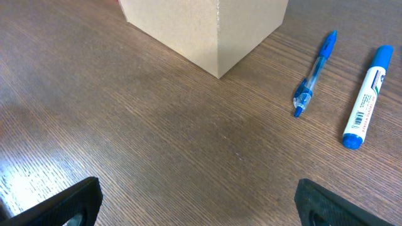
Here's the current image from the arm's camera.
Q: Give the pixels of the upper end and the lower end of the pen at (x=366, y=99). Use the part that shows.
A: (x=386, y=45) and (x=349, y=148)
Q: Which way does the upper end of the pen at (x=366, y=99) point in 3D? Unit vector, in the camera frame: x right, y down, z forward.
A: [0.57, -0.72, 0.39]
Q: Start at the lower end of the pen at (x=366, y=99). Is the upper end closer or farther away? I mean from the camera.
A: Farther away
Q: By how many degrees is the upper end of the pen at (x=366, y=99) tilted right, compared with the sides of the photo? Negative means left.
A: 20
